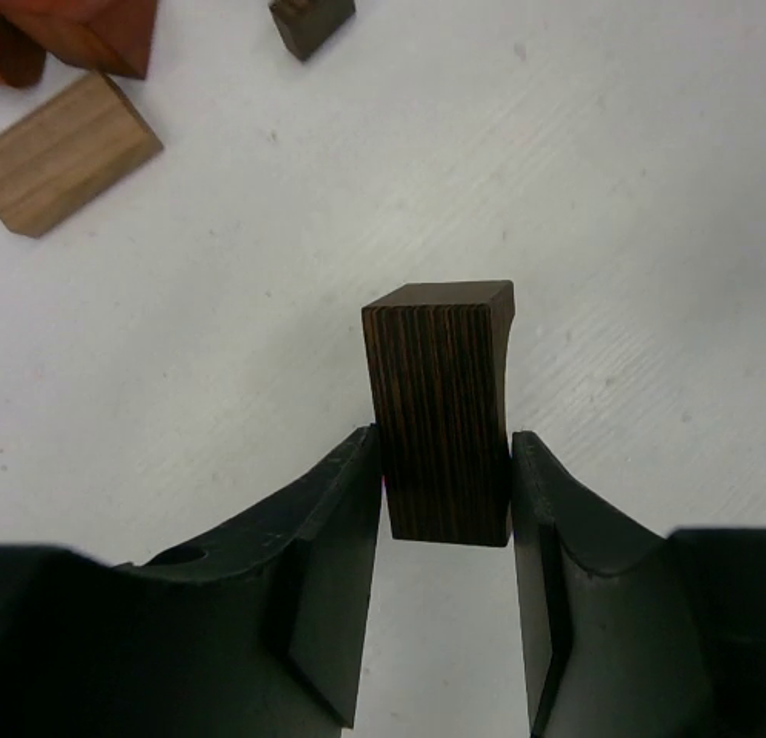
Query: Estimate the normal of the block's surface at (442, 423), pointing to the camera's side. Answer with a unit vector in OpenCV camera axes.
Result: x=-0.37, y=0.27, z=-0.89
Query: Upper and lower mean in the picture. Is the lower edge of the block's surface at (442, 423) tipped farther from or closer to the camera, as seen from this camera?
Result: farther
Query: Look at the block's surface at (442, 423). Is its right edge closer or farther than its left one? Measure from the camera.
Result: closer
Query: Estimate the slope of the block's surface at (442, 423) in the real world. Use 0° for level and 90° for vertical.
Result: 24 degrees
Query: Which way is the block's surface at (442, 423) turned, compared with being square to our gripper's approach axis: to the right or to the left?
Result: left
